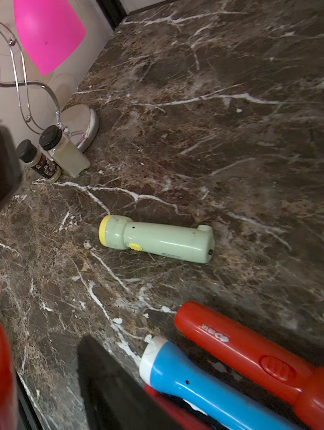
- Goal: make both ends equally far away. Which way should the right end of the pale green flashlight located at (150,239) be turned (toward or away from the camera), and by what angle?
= Turn it away from the camera by 17°.
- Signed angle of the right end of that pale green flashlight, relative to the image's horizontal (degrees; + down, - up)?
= 10
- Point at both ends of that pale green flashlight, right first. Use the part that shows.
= (213,250) and (99,229)
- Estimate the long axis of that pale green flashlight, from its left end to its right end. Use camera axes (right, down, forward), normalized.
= [0.96, 0.12, -0.27]
